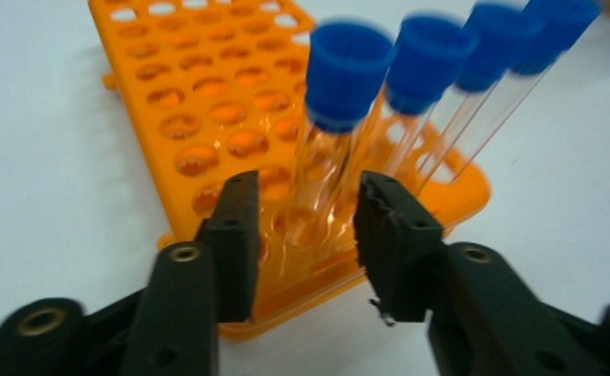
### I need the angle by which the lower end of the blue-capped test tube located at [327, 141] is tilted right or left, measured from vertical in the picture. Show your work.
Ends: lower [302, 248]; upper [354, 22]
Result: Left by 13 degrees

